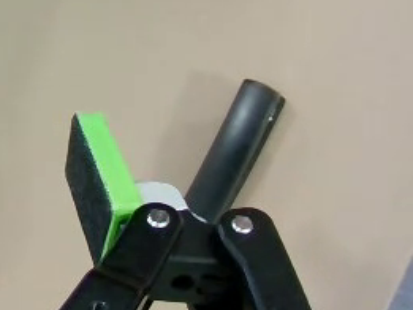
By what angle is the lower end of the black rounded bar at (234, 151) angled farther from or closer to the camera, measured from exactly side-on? closer to the camera by 2 degrees
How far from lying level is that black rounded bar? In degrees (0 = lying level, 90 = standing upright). 3 degrees
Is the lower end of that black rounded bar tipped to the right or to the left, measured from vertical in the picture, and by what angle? to the left by 29 degrees
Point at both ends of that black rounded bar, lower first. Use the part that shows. (197, 215) and (268, 86)
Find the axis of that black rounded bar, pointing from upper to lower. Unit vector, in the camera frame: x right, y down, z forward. [-0.49, 0.87, -0.01]
